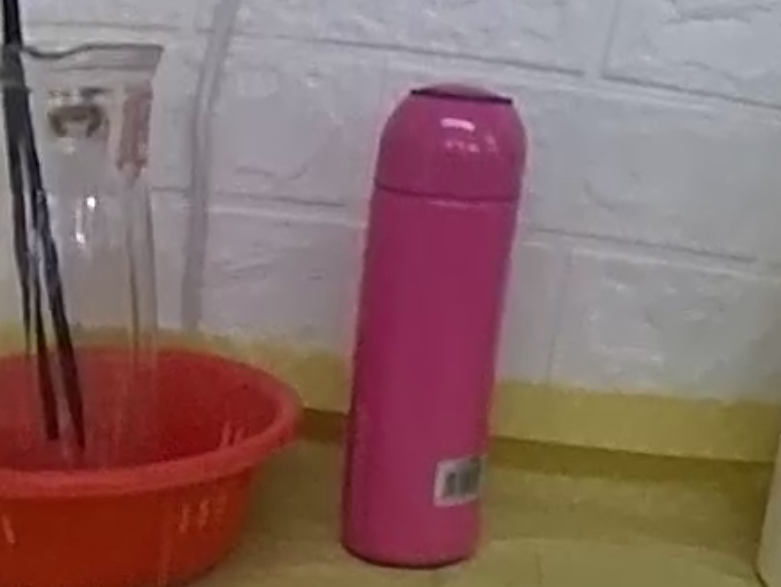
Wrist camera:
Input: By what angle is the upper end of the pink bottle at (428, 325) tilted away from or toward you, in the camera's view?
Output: Toward by 11 deg.
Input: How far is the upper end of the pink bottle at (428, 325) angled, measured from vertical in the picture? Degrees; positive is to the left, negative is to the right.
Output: -7
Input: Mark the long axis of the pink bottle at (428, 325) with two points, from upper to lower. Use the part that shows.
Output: (463, 86) and (406, 565)
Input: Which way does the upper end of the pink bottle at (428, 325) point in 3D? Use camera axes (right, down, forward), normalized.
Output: [0.10, -0.98, -0.16]
